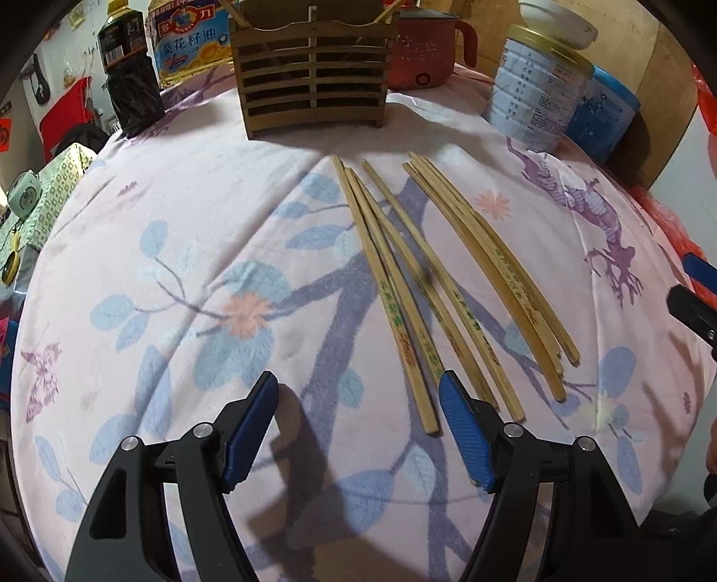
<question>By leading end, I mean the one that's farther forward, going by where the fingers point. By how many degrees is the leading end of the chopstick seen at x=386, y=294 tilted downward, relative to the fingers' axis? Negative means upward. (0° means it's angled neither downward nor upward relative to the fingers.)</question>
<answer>-47</answer>
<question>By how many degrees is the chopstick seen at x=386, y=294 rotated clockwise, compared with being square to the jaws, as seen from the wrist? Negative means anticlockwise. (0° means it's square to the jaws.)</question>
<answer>-20</answer>
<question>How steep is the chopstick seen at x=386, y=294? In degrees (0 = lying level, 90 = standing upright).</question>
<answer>1 degree.</answer>
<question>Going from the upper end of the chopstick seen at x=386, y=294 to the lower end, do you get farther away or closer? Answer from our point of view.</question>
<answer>Closer.</answer>
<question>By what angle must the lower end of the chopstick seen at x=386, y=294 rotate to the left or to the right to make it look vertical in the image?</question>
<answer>Turn it to the left by 20 degrees.</answer>
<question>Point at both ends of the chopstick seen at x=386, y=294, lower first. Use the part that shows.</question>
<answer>x=433, y=434 and x=334, y=155</answer>
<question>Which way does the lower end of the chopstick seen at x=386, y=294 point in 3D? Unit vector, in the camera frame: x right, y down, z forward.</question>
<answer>x=0.25, y=0.83, z=-0.49</answer>
